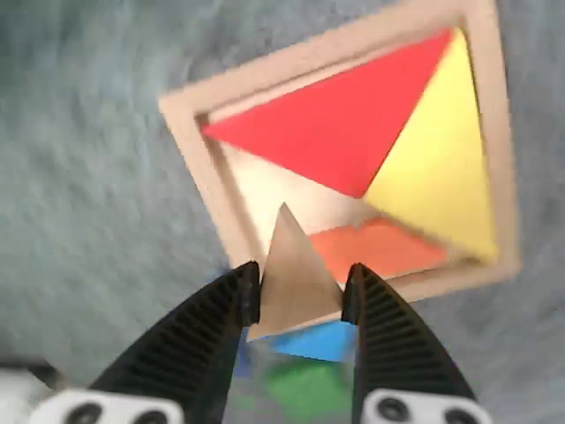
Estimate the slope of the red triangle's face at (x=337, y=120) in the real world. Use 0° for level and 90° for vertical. 1°
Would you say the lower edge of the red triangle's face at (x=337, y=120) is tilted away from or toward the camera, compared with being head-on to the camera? away from the camera
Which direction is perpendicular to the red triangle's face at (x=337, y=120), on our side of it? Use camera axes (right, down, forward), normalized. [0.04, 0.43, -0.90]
